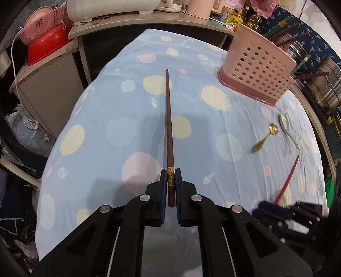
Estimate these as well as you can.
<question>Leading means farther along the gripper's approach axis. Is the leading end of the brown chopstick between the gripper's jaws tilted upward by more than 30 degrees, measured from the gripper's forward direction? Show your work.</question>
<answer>Ends: upper x=167, y=69; lower x=172, y=207
Axis, lower to upper (right, down, forward): [-0.03, -0.82, 0.57]
Fingers: [-0.01, -0.26, 0.96]
Result: Yes.</answer>
